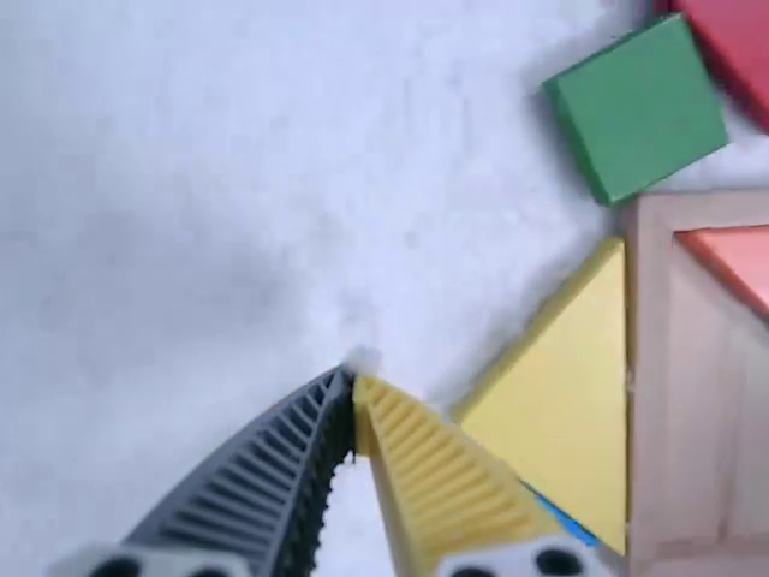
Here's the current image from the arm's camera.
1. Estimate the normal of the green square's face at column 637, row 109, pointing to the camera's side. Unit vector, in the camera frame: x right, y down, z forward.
[0.04, 0.20, -0.98]
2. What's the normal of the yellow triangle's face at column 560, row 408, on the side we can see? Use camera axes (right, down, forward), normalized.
[0.09, 0.19, -0.98]
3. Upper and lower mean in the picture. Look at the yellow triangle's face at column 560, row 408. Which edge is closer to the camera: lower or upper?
Upper.
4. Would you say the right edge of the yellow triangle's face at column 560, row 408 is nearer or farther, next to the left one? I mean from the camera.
Farther.
